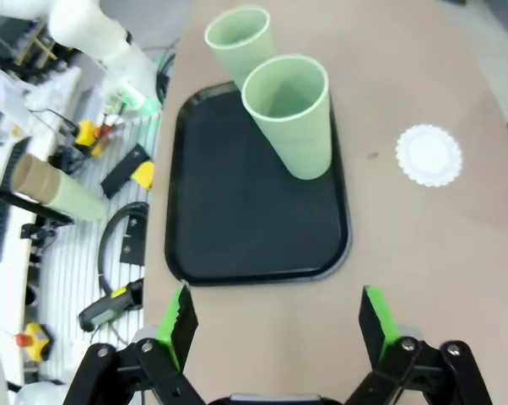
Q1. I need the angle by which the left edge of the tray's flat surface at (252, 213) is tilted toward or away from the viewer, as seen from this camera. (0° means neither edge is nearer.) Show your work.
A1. Normal (right, down, forward): (-0.30, -0.34, -0.89)
Result: 19 deg away from the viewer

